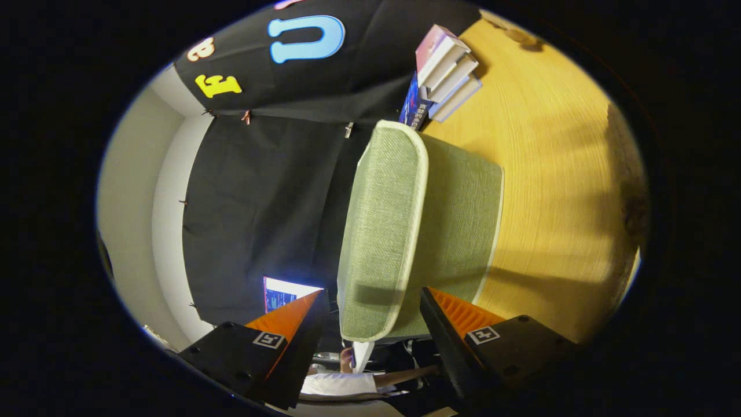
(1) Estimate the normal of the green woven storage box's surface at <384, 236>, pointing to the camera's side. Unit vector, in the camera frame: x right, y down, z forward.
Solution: [0.06, -0.01, -1.00]
